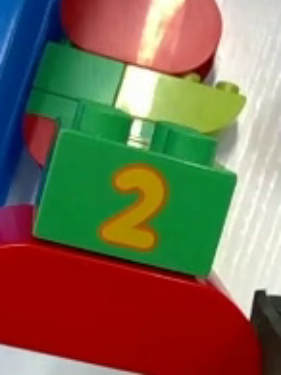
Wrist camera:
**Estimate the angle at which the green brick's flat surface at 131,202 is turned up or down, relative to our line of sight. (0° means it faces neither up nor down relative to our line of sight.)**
10 degrees down

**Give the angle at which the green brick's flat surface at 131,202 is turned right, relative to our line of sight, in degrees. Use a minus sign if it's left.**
6

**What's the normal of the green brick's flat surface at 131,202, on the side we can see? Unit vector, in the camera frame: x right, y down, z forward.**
x=0.12, y=0.15, z=-0.98

